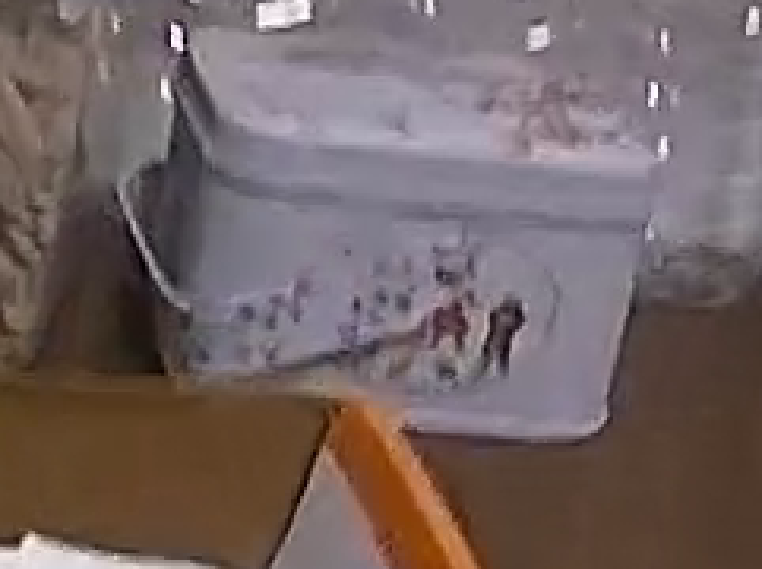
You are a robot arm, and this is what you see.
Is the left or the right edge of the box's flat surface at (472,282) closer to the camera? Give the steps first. Normal (right, down, forward): [0.30, 0.32, -0.90]
Result: Left.
